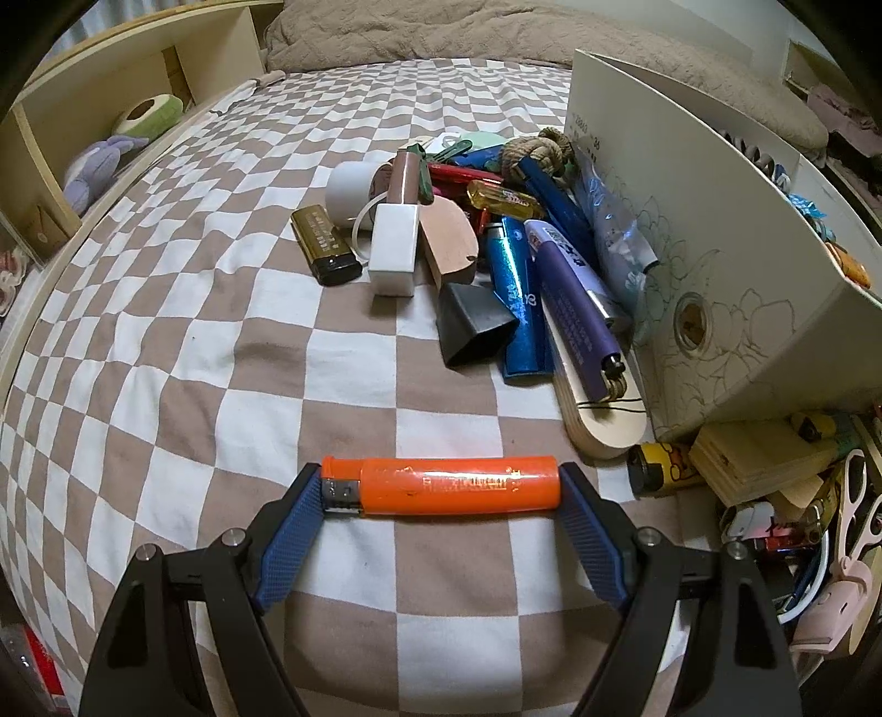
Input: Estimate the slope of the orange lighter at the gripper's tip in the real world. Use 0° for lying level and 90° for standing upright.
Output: 2 deg
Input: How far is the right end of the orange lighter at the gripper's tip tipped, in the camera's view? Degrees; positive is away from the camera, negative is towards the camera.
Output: 1
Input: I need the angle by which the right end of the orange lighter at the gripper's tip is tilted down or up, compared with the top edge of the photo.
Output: Up by 1 deg
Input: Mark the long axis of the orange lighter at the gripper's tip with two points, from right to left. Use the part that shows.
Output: (560, 482) and (319, 485)
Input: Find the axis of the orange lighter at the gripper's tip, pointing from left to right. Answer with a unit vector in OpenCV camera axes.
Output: (1.00, -0.01, 0.01)
